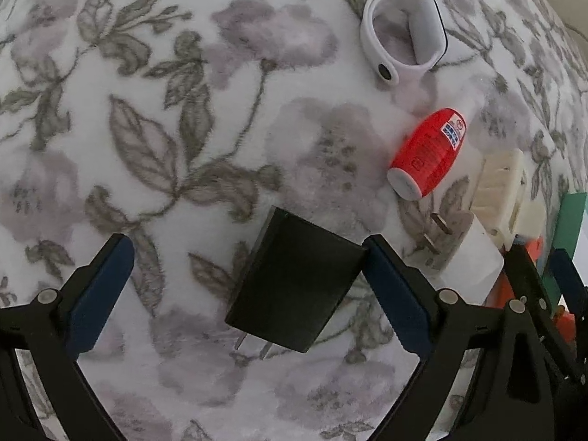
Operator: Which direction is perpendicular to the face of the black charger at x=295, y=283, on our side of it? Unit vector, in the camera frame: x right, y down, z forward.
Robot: x=0.10, y=0.21, z=-0.97
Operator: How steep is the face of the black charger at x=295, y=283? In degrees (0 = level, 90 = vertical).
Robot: 10°
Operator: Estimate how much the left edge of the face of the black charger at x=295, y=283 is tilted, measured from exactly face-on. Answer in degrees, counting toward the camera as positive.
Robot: 6
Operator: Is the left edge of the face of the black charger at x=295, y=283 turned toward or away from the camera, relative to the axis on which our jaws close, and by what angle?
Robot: 5° away from the camera
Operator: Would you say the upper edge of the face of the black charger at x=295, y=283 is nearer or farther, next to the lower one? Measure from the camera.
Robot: Nearer
